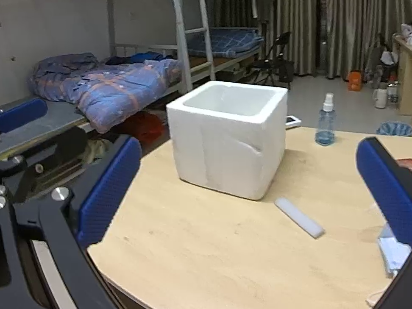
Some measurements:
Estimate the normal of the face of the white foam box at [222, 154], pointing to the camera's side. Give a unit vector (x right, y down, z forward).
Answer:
[-0.48, 0.50, -0.72]
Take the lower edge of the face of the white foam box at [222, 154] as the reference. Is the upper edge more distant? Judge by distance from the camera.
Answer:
No.
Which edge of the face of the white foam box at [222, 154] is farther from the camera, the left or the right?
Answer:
Left.
